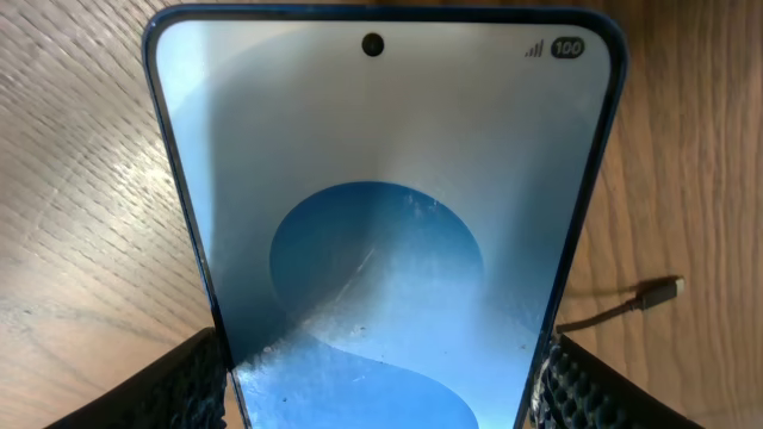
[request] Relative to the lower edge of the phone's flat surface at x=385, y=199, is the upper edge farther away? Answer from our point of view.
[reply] no
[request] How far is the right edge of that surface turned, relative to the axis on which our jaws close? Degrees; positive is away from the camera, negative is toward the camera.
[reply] -3
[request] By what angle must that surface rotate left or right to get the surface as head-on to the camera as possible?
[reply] turn it 3° right
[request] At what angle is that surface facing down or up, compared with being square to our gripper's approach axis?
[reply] 1° down
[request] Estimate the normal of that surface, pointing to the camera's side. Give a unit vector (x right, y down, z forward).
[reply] [-0.06, 0.45, -0.89]
